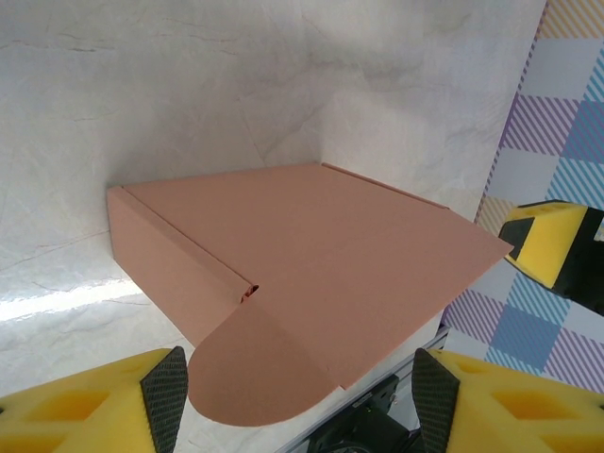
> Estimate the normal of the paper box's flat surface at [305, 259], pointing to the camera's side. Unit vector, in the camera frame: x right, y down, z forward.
[0.16, -0.89, -0.43]
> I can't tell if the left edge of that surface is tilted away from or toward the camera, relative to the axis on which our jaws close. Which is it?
Toward the camera.
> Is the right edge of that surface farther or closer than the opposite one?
Farther.
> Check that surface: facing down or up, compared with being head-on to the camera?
Up.
